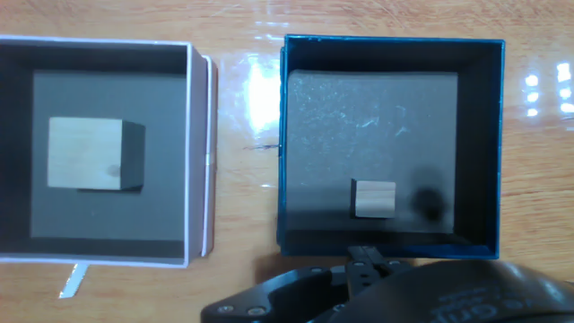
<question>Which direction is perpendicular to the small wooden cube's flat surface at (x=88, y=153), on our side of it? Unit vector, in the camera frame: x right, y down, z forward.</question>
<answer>(0.02, 0.00, -1.00)</answer>
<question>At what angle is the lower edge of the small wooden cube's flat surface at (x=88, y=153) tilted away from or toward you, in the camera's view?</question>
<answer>Toward by 1 degree.</answer>
